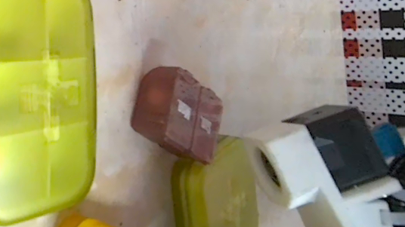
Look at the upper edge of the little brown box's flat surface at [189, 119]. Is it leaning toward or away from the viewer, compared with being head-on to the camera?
Toward

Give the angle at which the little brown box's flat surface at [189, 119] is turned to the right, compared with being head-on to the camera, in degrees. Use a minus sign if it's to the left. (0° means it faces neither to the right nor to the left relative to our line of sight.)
60

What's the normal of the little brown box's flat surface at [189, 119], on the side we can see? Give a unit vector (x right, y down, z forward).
x=0.87, y=0.09, z=-0.48

